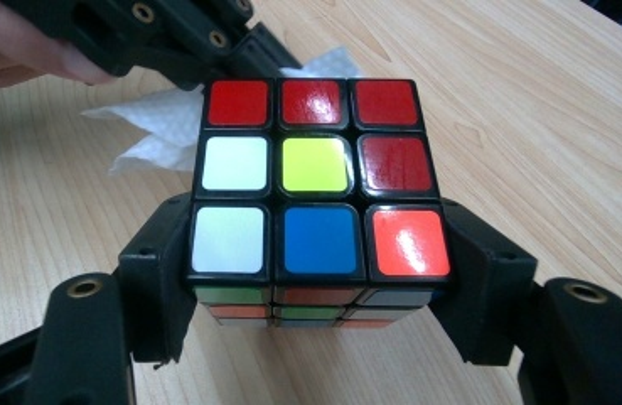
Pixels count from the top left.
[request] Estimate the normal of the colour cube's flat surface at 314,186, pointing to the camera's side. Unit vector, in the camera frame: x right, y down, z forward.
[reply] x=0.09, y=-0.44, z=-0.89
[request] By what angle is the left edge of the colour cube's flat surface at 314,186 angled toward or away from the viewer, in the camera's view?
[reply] toward the viewer by 6 deg
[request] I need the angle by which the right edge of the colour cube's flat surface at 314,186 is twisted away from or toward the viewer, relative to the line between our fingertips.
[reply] toward the viewer by 1 deg
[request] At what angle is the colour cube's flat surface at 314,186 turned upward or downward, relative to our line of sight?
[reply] upward by 29 deg
